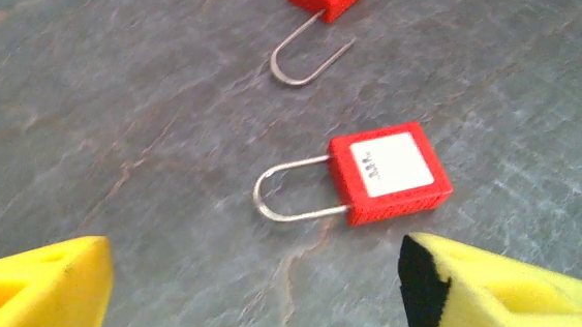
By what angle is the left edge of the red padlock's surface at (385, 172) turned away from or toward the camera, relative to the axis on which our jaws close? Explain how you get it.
Normal (right, down, forward): x=0.07, y=-0.46, z=-0.89
Line between the fingertips: x=1.00, y=-0.02, z=0.08
Result: 0°.
